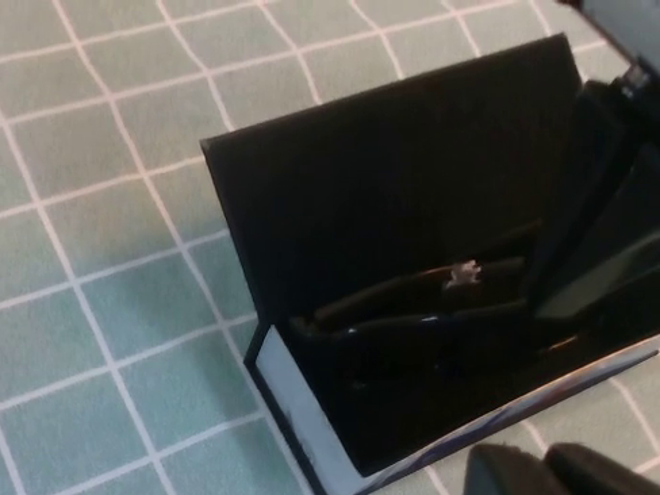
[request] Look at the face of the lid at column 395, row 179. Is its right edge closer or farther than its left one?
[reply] Farther
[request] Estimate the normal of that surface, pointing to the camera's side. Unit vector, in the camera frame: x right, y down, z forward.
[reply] (0.43, -0.10, -0.90)
